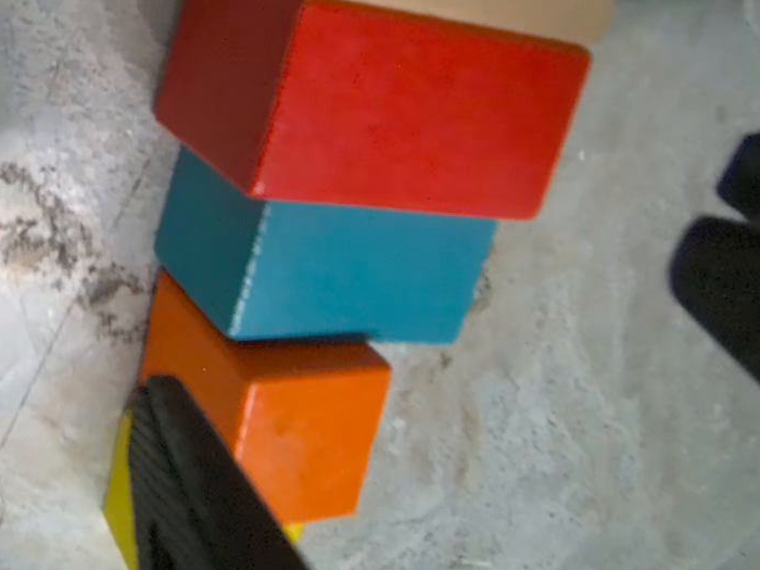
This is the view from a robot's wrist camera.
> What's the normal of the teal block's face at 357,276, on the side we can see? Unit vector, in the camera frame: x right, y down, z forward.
[0.63, 0.50, -0.59]
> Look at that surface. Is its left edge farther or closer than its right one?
Closer
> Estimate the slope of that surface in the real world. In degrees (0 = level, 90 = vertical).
1°
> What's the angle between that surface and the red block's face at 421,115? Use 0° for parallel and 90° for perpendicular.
1°
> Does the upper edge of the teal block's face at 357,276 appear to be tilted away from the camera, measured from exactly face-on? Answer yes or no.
No
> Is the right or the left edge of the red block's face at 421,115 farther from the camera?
Right
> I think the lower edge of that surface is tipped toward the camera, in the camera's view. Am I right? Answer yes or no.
No
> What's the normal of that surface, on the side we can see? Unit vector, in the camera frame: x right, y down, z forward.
[0.64, 0.49, -0.60]
